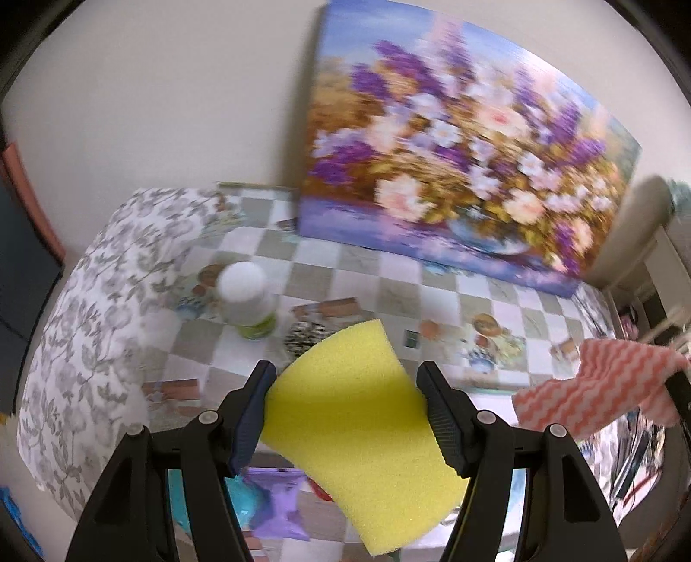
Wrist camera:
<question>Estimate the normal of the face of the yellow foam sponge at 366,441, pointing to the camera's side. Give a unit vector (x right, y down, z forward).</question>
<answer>x=0.08, y=-0.47, z=-0.88</answer>
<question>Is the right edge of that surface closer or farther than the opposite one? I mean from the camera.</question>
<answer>Farther.</answer>
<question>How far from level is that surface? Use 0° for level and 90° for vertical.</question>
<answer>7°.</answer>
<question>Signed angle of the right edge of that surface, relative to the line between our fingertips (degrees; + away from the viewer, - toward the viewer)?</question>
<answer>3</answer>
